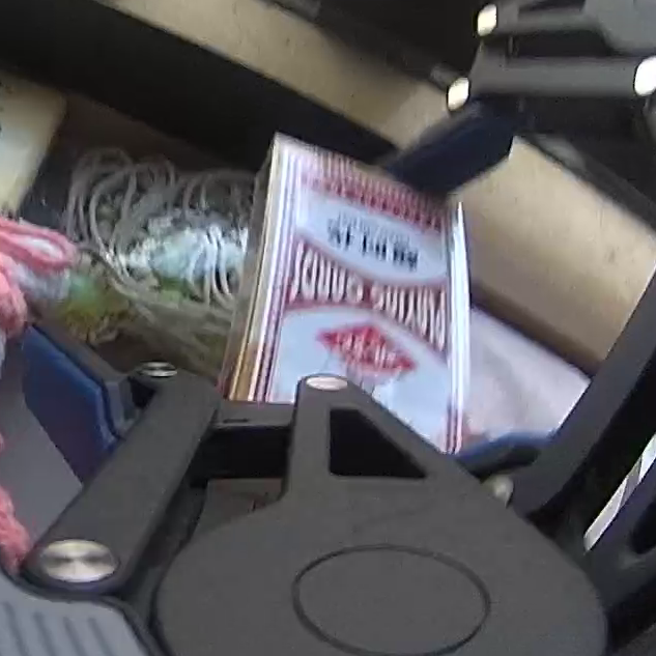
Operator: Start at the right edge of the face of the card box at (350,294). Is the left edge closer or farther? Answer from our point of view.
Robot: closer
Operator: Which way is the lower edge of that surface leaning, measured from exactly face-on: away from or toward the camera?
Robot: toward the camera
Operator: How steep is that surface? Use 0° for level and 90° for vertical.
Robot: 3 degrees
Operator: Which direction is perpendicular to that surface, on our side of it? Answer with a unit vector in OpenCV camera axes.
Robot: [0.48, -0.42, -0.77]
